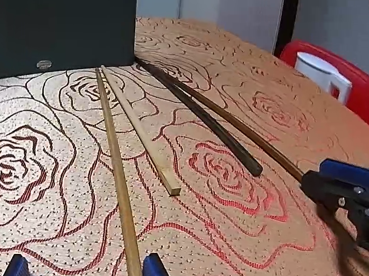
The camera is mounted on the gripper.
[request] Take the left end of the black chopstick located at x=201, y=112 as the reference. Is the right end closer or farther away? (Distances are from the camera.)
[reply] Closer.
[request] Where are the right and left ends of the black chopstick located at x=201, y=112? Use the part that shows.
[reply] x=259, y=175 and x=136, y=55
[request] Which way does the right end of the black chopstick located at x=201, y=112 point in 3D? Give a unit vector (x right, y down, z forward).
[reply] [0.47, 0.56, -0.68]
